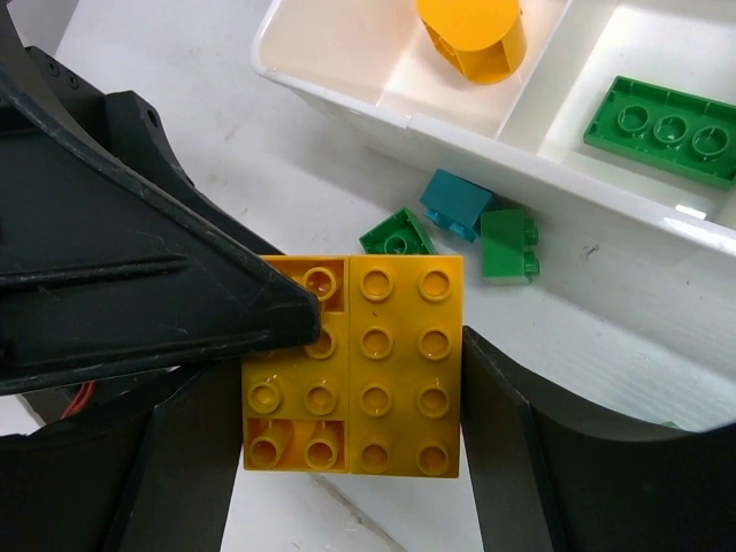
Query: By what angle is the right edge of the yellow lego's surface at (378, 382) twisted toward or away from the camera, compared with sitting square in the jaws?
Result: Toward by 2 degrees.
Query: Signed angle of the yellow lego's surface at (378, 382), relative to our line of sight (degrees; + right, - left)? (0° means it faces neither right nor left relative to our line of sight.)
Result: -1
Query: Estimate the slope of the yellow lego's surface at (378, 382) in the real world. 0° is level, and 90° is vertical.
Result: 25 degrees.
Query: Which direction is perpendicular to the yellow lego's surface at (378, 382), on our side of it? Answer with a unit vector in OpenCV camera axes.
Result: (-0.04, 0.00, -1.00)
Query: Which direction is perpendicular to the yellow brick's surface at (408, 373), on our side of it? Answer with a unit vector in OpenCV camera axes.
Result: (-0.02, 0.00, -1.00)
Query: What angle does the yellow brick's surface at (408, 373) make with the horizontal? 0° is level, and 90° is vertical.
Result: 26 degrees.
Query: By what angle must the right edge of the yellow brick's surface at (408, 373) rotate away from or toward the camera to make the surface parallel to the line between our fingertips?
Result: Turn it away from the camera by 1 degree.
